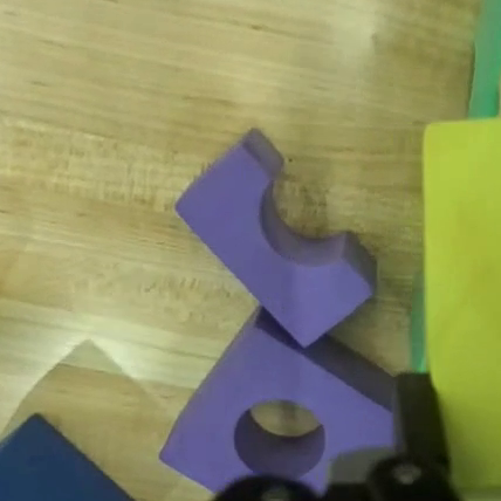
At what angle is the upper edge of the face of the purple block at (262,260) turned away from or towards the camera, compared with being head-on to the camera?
17 degrees towards the camera
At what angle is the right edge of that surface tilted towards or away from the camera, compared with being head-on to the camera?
8 degrees towards the camera
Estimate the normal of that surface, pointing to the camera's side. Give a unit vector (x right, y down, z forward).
[-0.15, 0.28, -0.95]
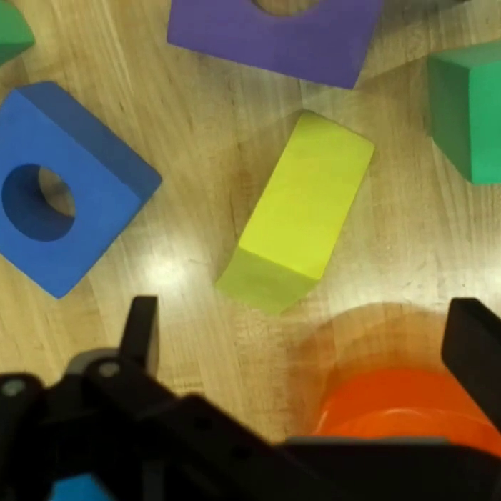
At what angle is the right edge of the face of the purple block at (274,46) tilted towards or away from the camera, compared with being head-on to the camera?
6 degrees towards the camera
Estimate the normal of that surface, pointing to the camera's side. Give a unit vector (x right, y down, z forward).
[-0.15, 0.36, -0.92]
